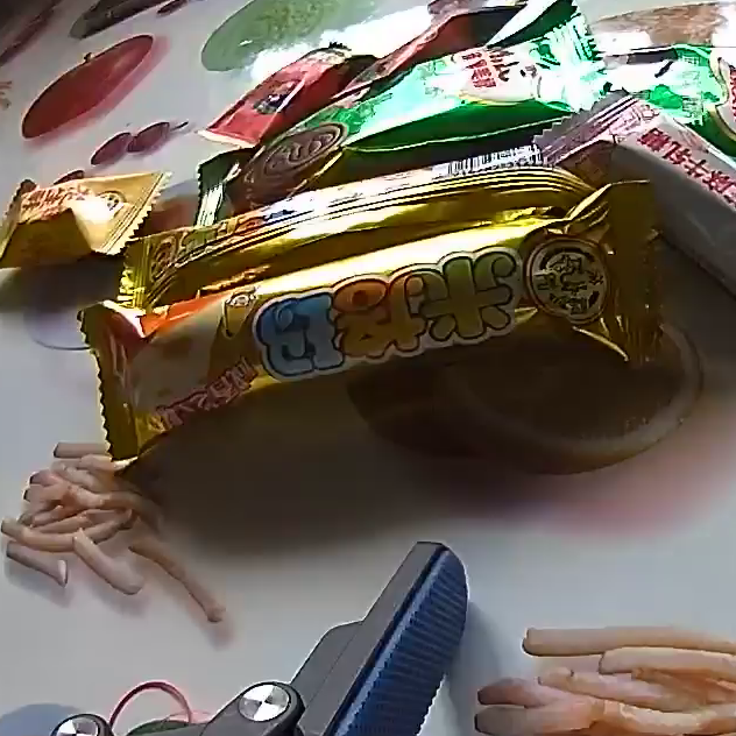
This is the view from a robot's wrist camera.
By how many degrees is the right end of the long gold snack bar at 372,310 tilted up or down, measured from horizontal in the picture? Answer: 13 deg up
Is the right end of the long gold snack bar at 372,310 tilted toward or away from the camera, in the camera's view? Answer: toward
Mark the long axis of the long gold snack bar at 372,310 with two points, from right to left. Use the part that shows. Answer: 660,251 and 93,383
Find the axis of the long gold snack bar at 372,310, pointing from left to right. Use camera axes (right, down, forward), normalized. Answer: x=0.95, y=-0.20, z=-0.25
